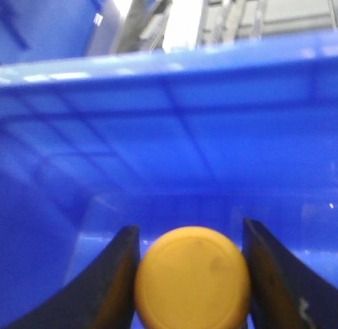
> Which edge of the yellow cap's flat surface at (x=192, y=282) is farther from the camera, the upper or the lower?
Upper.
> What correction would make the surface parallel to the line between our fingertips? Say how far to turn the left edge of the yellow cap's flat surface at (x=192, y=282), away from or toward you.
Turn it toward me by 2 degrees.
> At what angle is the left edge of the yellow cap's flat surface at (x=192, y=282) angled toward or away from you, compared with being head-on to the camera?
Away by 3 degrees.
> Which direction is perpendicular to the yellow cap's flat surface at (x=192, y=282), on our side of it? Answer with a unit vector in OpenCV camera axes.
(-0.10, -0.53, -0.84)
